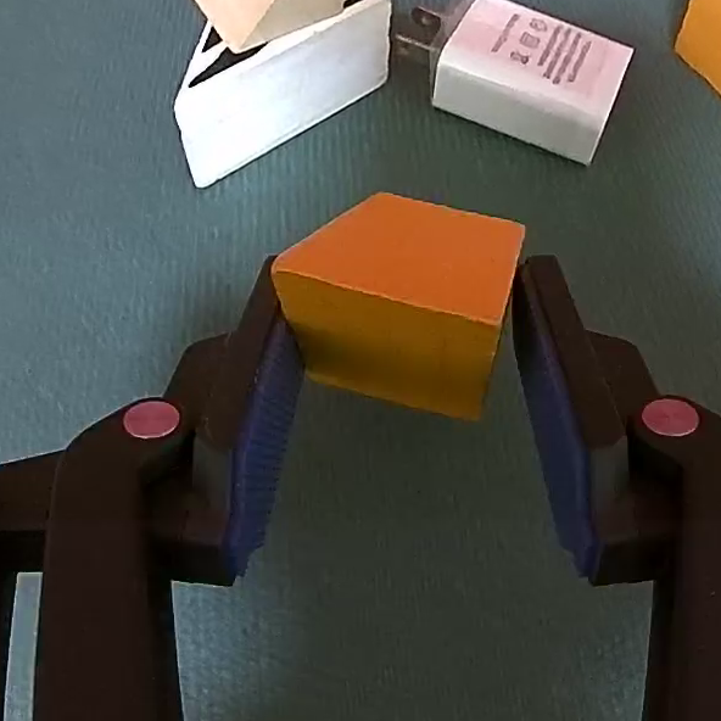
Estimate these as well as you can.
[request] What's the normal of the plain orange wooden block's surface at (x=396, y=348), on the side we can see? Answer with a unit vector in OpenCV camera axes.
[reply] (-0.26, 0.78, -0.58)
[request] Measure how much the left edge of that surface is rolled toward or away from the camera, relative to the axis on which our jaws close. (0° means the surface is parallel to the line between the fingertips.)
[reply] 12 deg away
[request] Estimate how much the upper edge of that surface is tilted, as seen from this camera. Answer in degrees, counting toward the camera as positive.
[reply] 52
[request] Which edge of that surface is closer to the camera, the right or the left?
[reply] right
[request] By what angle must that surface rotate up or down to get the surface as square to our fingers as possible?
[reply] turn it 16 deg up
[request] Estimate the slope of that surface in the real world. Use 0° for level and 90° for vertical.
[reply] 76 deg
